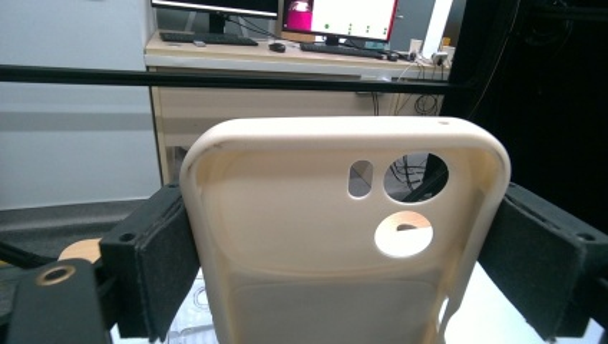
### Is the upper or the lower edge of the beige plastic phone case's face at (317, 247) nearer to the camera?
Upper.

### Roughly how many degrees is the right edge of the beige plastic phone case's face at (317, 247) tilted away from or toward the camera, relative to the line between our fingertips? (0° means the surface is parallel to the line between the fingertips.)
4° away.

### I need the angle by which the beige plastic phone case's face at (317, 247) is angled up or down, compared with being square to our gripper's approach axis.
4° down.

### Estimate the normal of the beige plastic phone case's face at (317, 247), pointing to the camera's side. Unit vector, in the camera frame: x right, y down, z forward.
x=0.06, y=0.38, z=-0.92

